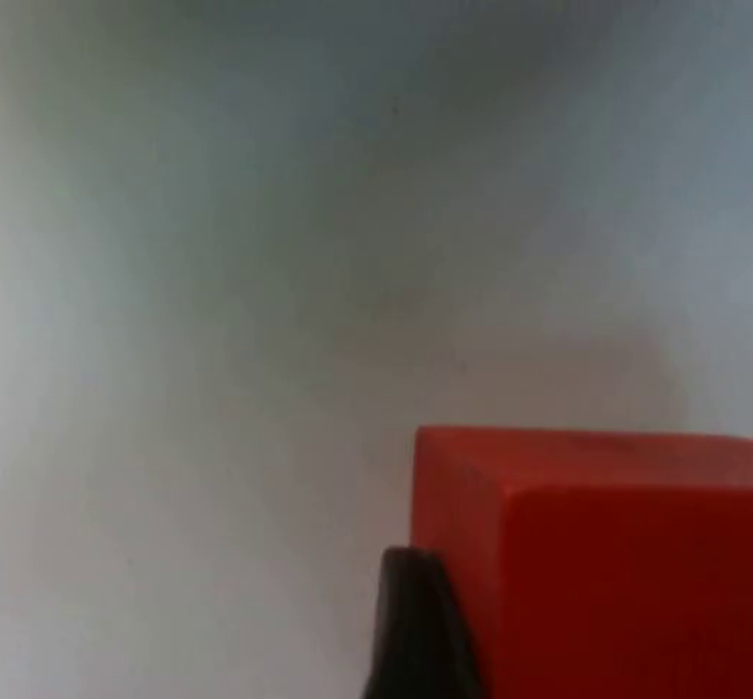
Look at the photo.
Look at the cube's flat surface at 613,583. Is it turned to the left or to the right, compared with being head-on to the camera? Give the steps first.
Normal (right, down, forward): x=0.17, y=-0.12, z=-0.98
Result: Right
